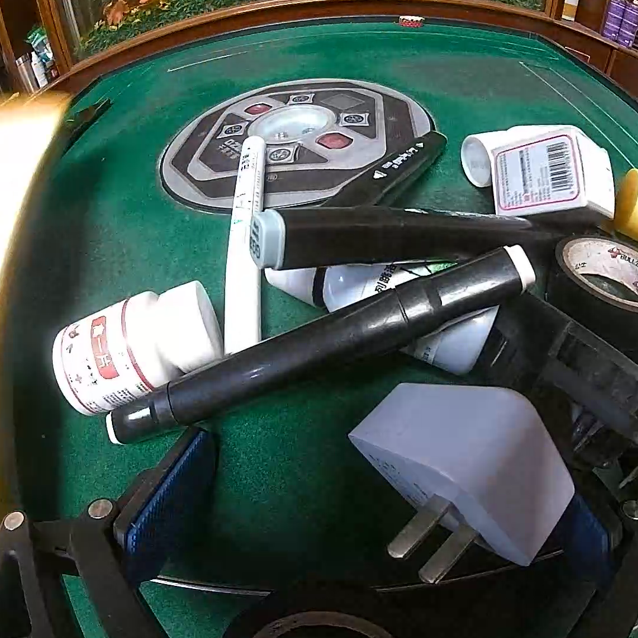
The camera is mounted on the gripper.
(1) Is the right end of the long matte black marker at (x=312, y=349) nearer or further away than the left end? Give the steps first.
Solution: Ends: right (x=520, y=264); left (x=107, y=433)
Axis, left to right (right, down, forward): (0.91, -0.38, -0.16)
Result: Nearer.
